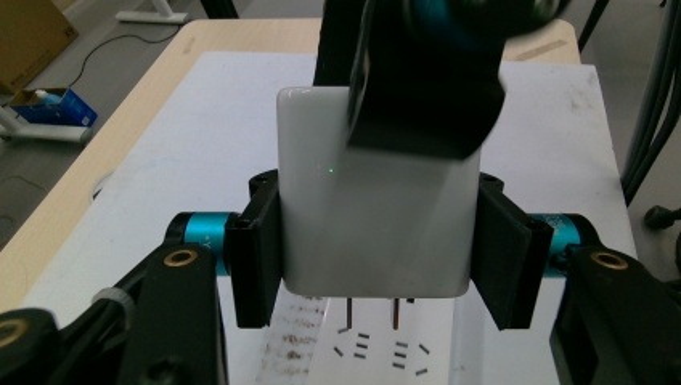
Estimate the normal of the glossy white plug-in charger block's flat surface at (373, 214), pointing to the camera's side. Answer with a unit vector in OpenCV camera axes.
x=-0.01, y=0.23, z=-0.97
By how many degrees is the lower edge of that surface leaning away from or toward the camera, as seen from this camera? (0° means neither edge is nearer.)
17 deg away from the camera
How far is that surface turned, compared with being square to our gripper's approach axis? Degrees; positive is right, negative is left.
-1
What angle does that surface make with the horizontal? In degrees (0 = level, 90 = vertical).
48 deg
